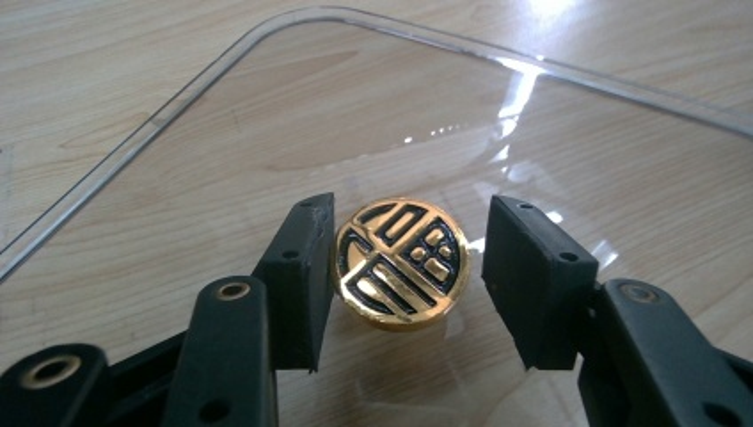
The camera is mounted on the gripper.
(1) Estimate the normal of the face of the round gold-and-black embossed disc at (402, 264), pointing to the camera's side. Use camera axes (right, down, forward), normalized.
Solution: x=-0.03, y=-0.49, z=-0.87
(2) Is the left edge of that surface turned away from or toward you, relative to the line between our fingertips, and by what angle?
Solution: Away by 2°.
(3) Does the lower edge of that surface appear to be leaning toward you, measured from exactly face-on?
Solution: Yes.
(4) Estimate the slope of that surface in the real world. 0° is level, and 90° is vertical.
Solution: 3°.
